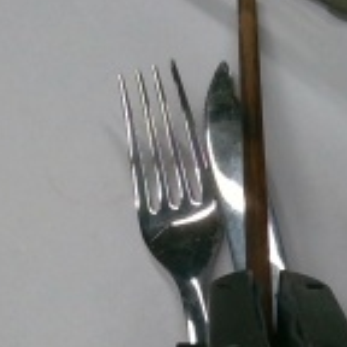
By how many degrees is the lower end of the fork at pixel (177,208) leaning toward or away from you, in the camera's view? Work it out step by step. Ends: lower (205,341); upper (147,66)
Axis, upper to lower (right, down, forward): (0.16, 0.75, -0.64)
Result: 39° toward
